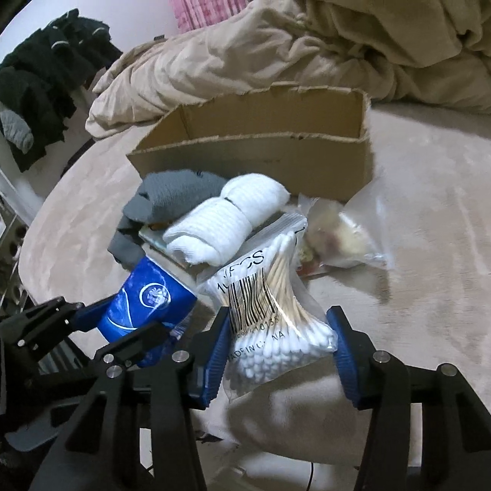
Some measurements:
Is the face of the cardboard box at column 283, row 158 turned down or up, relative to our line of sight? down
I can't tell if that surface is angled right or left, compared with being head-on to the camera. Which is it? left
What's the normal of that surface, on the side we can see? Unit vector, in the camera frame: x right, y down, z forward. [-0.31, 0.84, -0.44]
